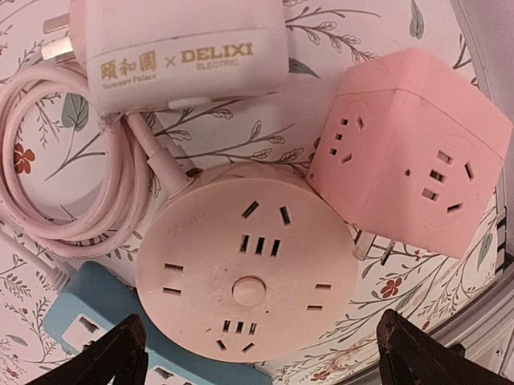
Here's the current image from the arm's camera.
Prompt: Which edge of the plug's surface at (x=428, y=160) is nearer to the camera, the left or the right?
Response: left

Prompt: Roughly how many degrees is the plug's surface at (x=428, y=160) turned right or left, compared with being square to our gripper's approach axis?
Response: right by 5°

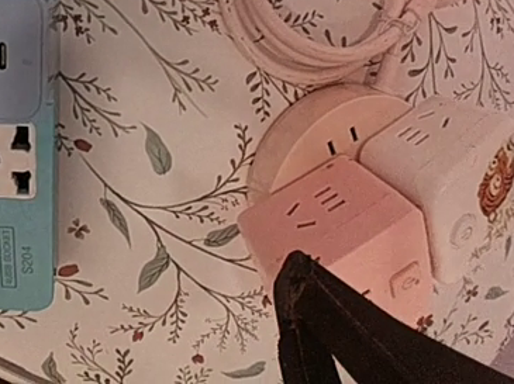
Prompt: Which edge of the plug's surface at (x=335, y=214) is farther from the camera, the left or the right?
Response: left

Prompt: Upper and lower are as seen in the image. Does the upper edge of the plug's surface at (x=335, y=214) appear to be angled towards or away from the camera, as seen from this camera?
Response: away

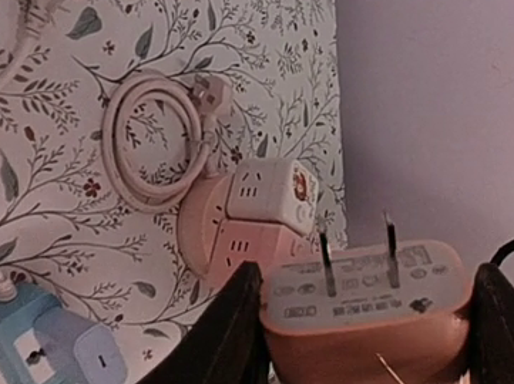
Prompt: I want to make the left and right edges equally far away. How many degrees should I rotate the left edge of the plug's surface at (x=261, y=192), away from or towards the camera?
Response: turn it towards the camera by 32°

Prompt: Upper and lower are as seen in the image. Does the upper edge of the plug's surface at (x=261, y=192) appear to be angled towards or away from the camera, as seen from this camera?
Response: away

